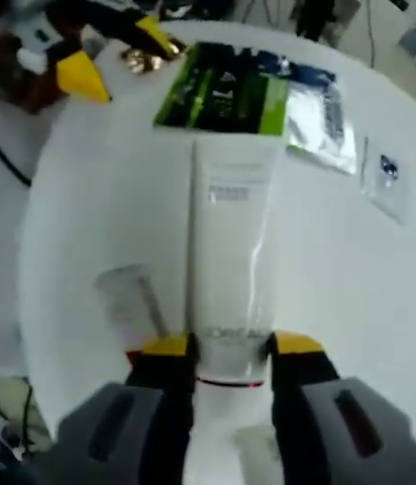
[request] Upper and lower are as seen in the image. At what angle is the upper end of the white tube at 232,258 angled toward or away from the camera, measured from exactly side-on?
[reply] 10° away.
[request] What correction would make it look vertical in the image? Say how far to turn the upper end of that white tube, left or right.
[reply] Turn it 1° right.
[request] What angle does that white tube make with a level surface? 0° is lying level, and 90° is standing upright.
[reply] 8°.
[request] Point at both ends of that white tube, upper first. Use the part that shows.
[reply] 230,134 and 234,381
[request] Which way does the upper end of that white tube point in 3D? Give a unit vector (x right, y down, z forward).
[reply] (0.00, -0.98, 0.19)
